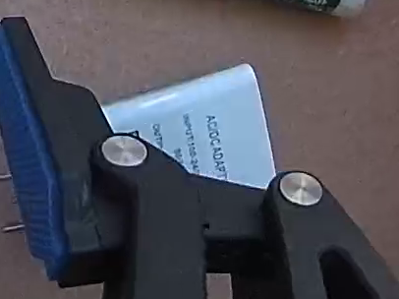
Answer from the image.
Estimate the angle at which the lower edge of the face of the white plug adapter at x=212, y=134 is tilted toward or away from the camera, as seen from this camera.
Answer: 4 deg away.
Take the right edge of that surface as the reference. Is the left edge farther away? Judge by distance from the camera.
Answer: No.
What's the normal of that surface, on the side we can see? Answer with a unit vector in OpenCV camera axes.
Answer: [0.21, 0.10, -0.97]
